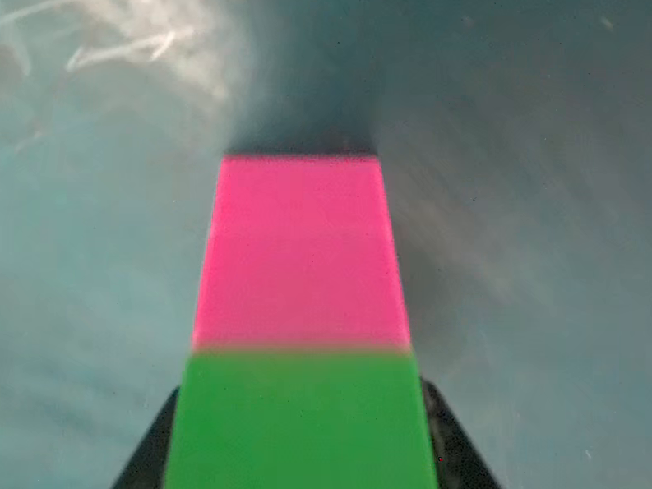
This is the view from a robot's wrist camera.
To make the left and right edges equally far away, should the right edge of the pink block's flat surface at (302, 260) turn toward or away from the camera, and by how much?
turn it toward the camera by 3 degrees
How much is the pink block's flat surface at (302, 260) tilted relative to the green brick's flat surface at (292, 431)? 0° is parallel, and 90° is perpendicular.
3 degrees
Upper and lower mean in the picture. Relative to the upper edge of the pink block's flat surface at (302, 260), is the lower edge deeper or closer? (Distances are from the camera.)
closer
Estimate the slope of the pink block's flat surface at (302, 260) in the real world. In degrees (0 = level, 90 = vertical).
87 degrees
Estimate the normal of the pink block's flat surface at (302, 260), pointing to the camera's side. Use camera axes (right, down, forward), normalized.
x=0.07, y=-0.65, z=-0.75
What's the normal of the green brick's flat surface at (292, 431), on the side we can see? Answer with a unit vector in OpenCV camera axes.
x=0.07, y=-0.61, z=-0.79
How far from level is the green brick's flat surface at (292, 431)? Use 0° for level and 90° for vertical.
84 degrees
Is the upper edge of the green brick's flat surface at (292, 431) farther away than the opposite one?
yes
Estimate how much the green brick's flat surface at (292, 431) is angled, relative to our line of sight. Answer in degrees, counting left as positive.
-2
